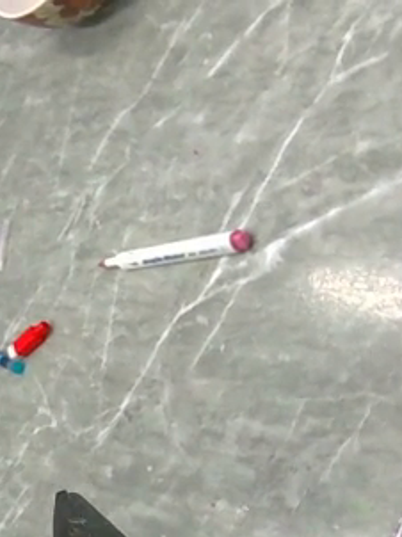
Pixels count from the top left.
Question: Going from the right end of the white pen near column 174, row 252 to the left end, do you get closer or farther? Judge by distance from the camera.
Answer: Farther.

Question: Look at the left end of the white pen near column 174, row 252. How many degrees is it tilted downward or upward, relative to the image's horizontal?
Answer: Downward by 9°.

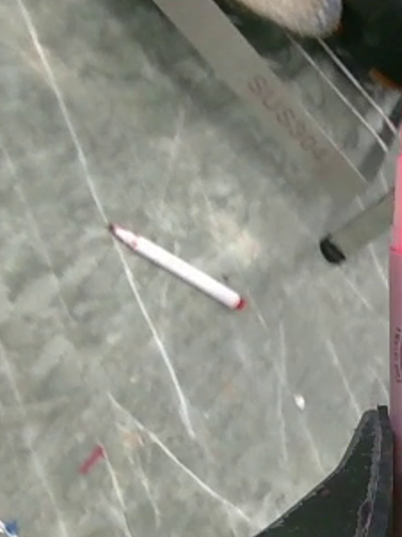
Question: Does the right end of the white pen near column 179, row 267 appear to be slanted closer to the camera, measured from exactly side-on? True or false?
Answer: False.

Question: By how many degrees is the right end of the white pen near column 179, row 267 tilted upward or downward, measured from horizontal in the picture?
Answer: Downward by 31°.

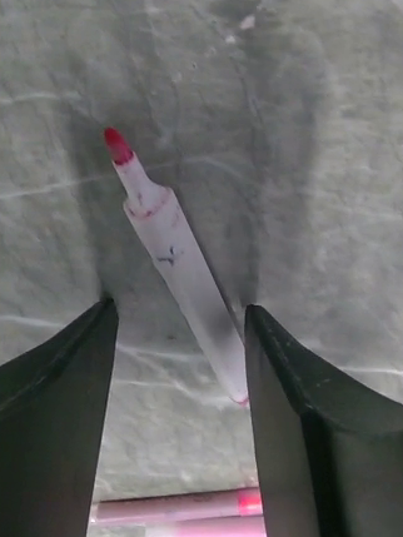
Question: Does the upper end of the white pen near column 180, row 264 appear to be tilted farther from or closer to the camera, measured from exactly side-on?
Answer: Closer to the camera.

